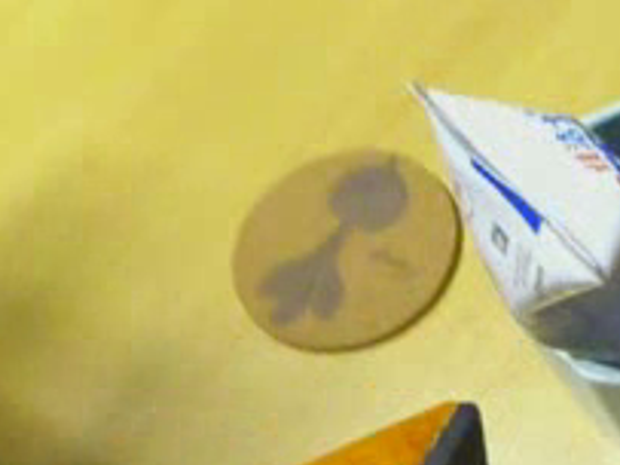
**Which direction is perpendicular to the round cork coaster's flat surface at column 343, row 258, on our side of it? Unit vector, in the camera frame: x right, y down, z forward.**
x=-0.39, y=-0.51, z=-0.76

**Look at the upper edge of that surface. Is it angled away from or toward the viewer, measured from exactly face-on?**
away

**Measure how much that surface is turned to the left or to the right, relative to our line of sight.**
left by 25 degrees

